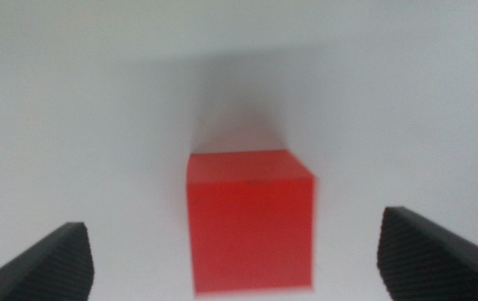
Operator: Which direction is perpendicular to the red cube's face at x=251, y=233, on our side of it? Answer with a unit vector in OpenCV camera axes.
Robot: x=0.09, y=0.22, z=-0.97
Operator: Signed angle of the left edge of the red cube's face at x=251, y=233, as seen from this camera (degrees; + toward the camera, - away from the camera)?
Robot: 8
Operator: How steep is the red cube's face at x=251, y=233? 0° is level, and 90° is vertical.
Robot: 1°
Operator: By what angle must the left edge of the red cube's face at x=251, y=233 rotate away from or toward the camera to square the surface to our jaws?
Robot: turn it 2° away from the camera
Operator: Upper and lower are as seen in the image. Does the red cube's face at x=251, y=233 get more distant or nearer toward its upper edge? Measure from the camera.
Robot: nearer
